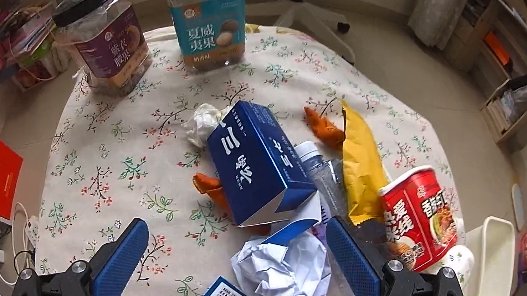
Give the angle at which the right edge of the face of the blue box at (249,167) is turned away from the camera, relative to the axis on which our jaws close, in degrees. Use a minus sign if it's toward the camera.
-45
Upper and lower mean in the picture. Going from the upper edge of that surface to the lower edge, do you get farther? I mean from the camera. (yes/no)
No
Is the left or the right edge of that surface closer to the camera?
The right edge
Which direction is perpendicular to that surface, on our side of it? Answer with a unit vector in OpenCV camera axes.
x=-0.61, y=-0.27, z=-0.75
